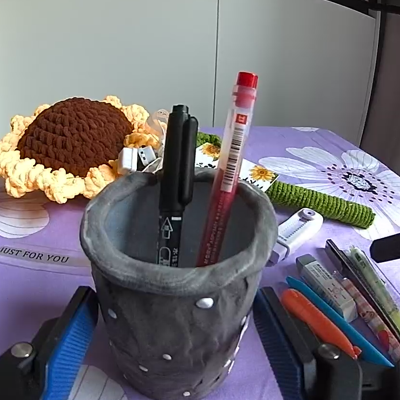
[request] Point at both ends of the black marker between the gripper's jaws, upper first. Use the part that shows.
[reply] (183, 104) and (166, 266)
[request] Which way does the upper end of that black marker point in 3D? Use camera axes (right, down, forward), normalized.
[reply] x=0.12, y=-0.97, z=-0.20
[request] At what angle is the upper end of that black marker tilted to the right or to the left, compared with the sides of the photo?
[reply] 6° right
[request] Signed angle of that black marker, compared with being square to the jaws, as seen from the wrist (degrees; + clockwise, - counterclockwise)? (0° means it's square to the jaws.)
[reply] 5
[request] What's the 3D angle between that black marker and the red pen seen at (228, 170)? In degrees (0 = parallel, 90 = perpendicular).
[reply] 6°
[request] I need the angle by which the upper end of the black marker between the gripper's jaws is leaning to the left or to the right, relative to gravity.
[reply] 5° right
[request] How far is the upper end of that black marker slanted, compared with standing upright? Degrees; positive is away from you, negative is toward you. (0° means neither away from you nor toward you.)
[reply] 20
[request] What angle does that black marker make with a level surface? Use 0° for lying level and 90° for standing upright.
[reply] 69°
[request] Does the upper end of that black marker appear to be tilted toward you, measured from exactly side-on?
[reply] yep
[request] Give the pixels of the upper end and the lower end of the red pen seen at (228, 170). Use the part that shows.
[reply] (249, 72) and (204, 267)
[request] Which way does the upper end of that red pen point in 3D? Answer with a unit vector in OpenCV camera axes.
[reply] x=0.21, y=-0.94, z=-0.26
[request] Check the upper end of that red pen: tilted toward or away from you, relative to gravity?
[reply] away
